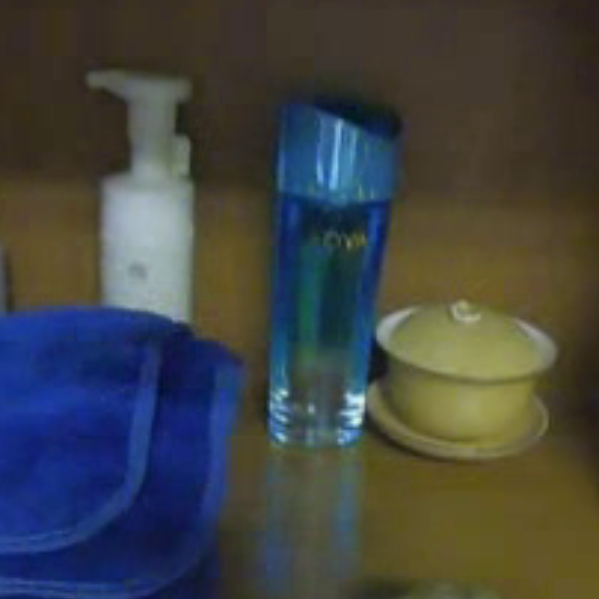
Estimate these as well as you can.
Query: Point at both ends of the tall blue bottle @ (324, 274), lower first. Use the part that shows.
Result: (314, 448) and (339, 100)
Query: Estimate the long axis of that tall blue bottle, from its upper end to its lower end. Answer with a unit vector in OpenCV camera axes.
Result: x=-0.04, y=0.90, z=0.43
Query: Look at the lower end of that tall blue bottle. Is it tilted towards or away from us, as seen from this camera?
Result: Away from us
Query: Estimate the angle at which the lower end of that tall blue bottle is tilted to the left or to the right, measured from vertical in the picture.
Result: 4° to the left
